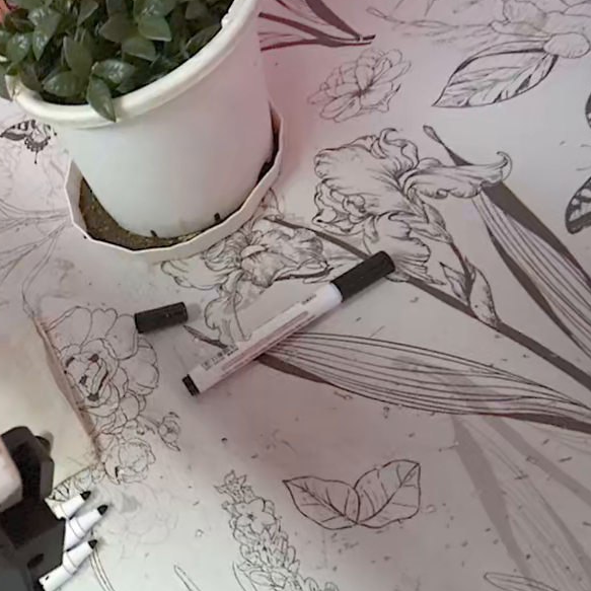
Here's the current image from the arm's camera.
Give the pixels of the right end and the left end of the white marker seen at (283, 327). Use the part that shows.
(390, 257) and (187, 390)
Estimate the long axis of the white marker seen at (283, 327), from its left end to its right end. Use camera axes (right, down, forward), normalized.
(0.81, -0.54, 0.21)
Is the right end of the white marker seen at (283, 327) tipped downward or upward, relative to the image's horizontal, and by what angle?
upward by 33°
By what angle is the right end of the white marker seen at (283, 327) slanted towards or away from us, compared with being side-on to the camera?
away from us by 10°
